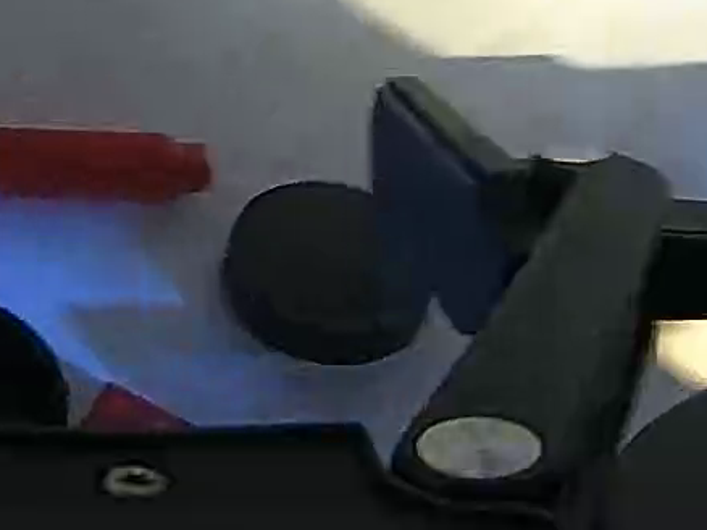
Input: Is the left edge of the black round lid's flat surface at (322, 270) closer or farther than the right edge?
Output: Closer.
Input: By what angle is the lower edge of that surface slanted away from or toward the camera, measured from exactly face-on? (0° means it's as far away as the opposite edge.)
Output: 37 deg toward.
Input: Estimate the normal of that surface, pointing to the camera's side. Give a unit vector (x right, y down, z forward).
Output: x=0.23, y=-0.59, z=-0.77
